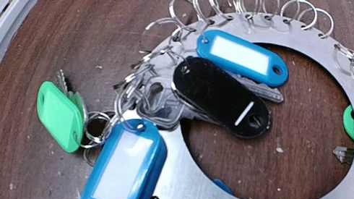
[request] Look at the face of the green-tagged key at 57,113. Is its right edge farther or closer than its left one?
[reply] closer
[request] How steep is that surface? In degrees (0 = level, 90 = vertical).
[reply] 25 deg
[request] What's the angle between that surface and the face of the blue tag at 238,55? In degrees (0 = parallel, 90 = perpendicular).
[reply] 31 deg
